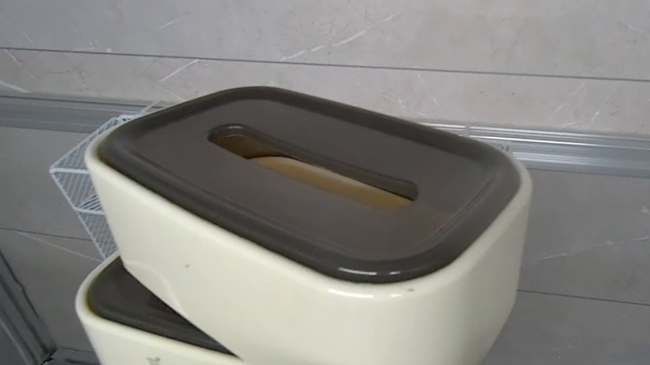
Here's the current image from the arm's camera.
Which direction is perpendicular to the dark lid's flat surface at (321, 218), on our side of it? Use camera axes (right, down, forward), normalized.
[-0.07, -0.87, -0.48]

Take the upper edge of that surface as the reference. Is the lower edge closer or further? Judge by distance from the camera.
Closer.

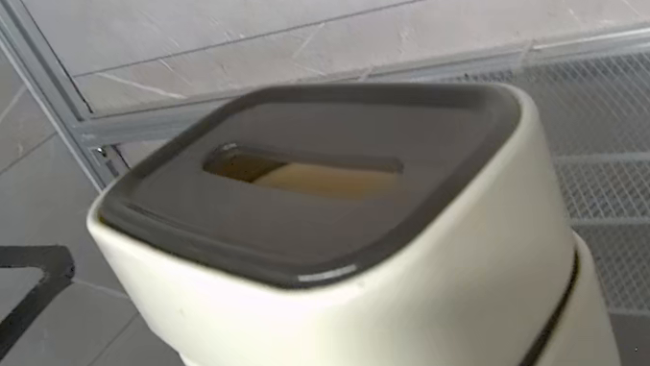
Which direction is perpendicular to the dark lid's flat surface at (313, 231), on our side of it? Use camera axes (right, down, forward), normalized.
[-0.40, -0.80, -0.44]

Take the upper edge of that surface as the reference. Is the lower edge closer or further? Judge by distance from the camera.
Closer.

